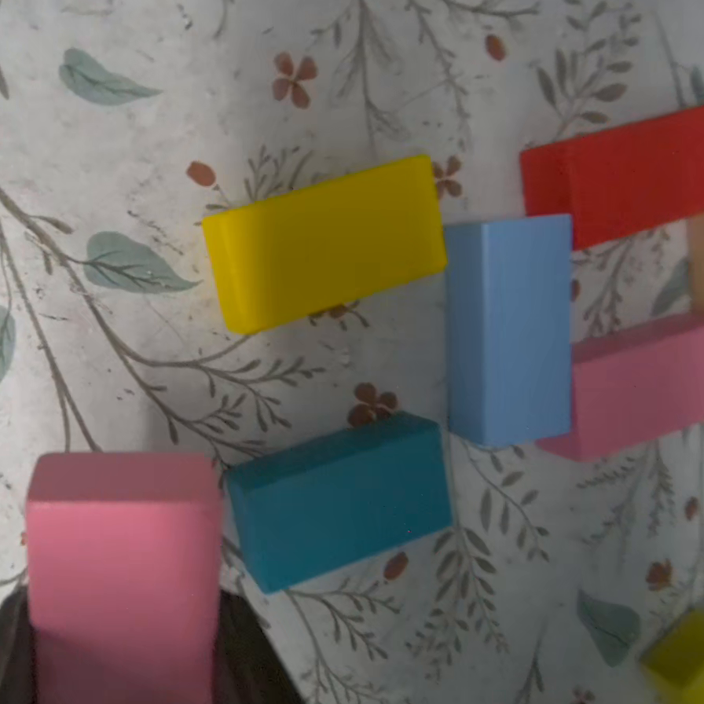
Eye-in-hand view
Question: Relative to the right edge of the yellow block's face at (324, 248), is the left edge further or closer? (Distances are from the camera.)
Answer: Closer.

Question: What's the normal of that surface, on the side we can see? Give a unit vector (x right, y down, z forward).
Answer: (0.54, 0.15, -0.83)

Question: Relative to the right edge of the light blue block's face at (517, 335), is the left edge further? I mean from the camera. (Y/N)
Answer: N

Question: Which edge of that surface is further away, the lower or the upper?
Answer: The lower edge.

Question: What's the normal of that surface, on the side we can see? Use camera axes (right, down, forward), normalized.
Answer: (0.51, 0.16, -0.85)

